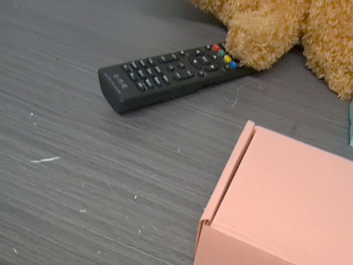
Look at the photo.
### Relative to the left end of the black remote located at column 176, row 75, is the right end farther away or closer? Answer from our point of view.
farther away

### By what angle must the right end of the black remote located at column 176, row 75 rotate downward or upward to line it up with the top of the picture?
turn it 14° down

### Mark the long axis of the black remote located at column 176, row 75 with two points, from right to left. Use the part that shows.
column 253, row 55 and column 102, row 94

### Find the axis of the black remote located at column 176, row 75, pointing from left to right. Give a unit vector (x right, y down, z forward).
x=0.82, y=-0.23, z=0.52

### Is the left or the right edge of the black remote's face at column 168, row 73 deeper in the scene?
right

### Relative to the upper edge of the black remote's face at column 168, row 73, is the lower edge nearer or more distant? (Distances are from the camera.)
nearer

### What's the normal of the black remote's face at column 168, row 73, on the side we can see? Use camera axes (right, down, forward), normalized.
x=0.17, y=-0.78, z=-0.60

